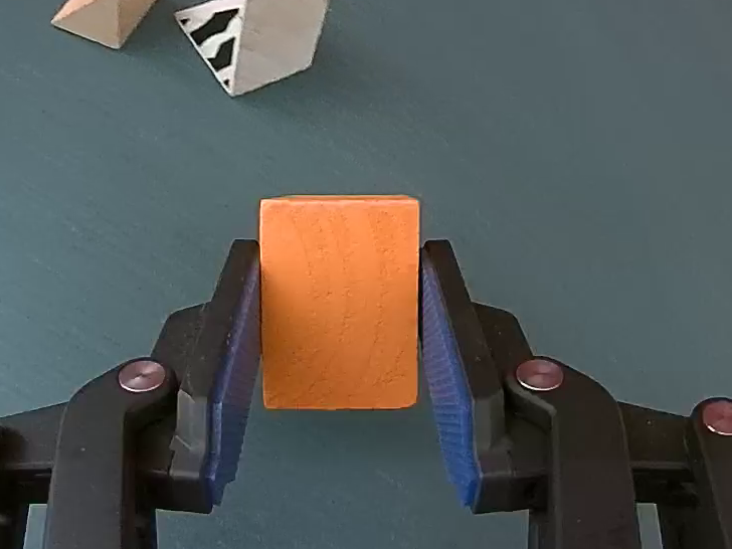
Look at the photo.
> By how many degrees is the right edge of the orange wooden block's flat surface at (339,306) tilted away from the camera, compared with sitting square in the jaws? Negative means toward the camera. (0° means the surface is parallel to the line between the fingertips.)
-3
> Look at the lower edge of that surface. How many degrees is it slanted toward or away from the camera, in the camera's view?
16 degrees away from the camera.
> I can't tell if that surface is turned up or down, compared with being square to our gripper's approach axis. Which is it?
Up.
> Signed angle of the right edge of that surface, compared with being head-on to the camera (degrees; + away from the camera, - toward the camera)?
-3
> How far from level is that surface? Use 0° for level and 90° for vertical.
40 degrees.
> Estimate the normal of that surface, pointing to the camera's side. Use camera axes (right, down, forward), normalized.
[-0.01, 0.22, -0.98]
